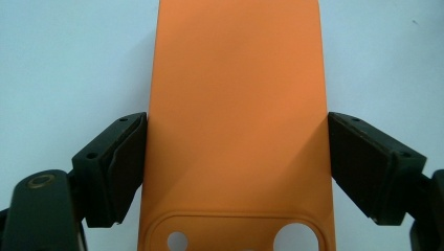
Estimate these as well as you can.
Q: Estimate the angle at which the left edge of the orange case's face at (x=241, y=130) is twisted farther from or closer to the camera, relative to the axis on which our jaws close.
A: Closer to the camera by 1°
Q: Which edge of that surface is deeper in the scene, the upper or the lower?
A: The upper edge
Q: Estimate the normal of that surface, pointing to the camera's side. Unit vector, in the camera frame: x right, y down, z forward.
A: (0.01, -0.19, -0.98)
